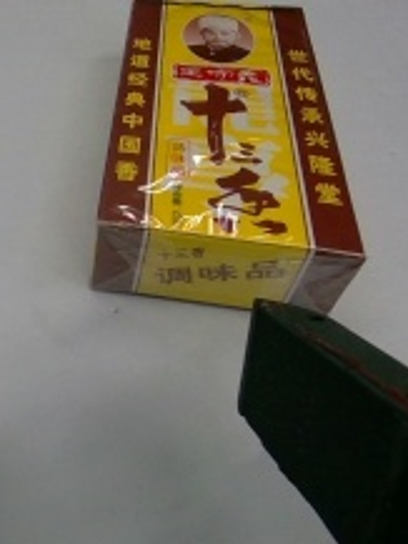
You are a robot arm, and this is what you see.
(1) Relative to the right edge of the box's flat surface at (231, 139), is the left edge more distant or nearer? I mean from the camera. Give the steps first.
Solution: Normal (right, down, forward): (0.24, -0.65, -0.73)
Result: Nearer.
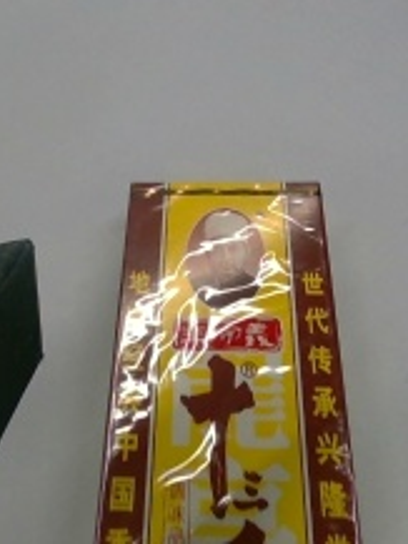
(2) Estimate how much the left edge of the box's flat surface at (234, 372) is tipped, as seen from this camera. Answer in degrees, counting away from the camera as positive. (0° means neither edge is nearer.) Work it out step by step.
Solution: Normal (right, down, forward): (-0.01, -0.47, -0.88)
Result: -3
